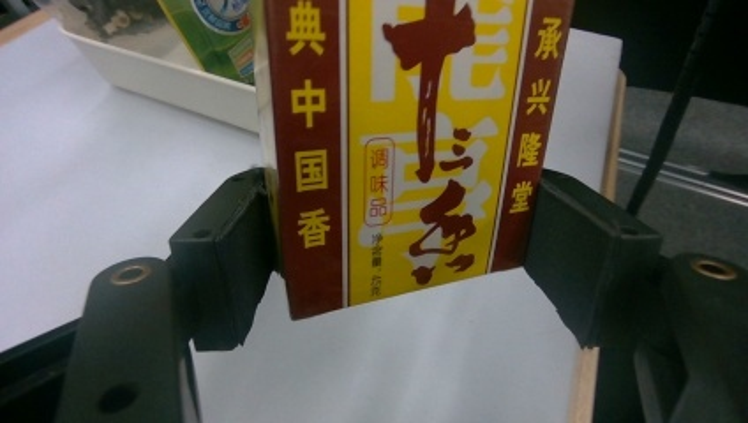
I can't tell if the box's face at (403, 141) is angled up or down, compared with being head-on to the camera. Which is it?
Down

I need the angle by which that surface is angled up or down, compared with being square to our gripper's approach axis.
Down by 4 degrees

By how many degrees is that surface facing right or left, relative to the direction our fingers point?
Right by 20 degrees

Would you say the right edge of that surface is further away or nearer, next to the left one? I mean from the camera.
Further away

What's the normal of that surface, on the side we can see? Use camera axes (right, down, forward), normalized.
[0.35, 0.35, -0.87]

